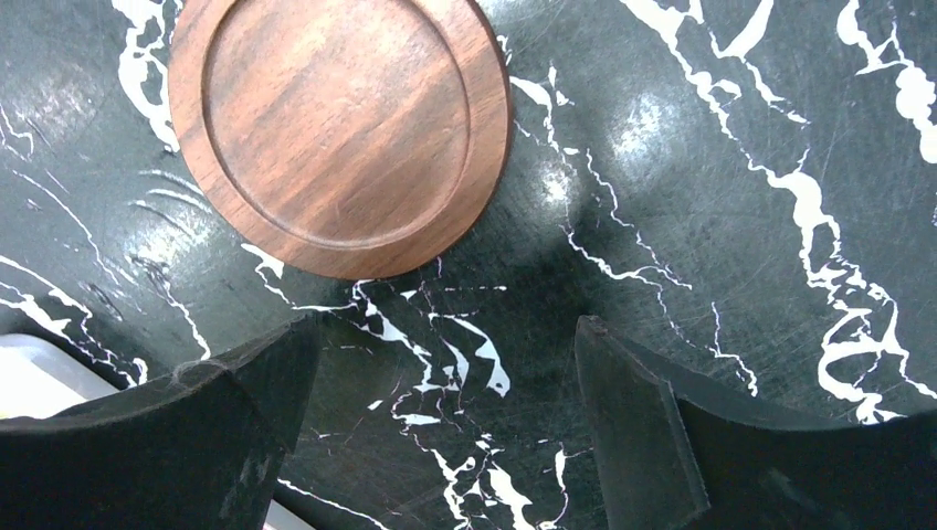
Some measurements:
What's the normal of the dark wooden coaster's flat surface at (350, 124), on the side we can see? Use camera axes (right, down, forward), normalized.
(-0.05, 0.39, -0.92)
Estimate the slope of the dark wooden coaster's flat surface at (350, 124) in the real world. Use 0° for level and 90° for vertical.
0 deg.
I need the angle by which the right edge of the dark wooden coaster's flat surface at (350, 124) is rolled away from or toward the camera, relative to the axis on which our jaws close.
4 deg toward the camera.
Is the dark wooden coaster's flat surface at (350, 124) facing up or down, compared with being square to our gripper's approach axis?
Up.
